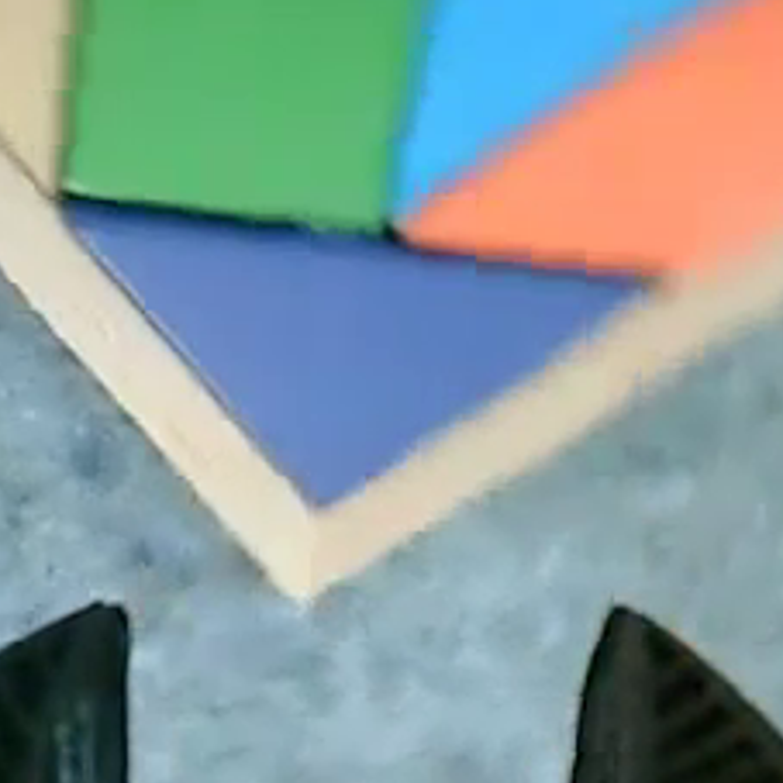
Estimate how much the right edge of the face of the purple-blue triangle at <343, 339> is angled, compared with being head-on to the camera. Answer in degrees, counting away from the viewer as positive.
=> 3
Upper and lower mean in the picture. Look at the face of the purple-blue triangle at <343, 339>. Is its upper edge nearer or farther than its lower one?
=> nearer
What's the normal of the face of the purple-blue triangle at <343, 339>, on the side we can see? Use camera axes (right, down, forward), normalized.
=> (0.07, 0.48, -0.87)
